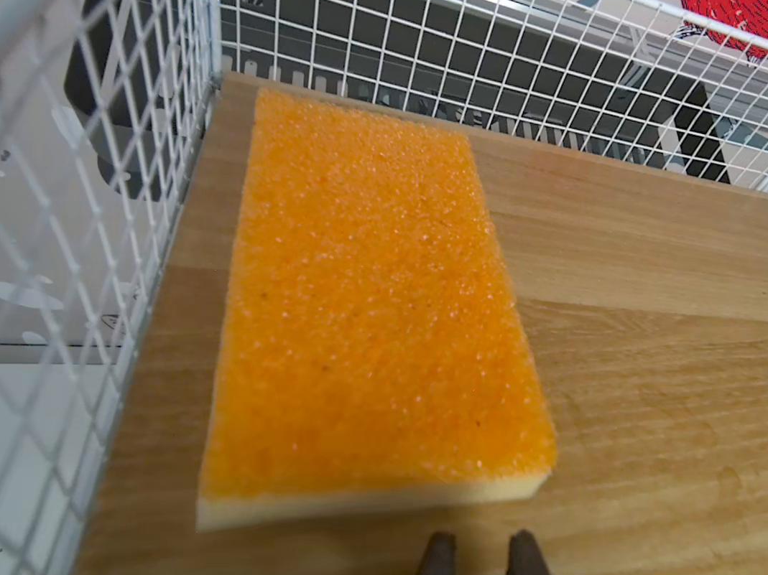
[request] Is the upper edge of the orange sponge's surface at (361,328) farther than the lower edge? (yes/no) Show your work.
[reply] Normal (right, down, forward): [0.19, -0.64, -0.75]
Result: yes
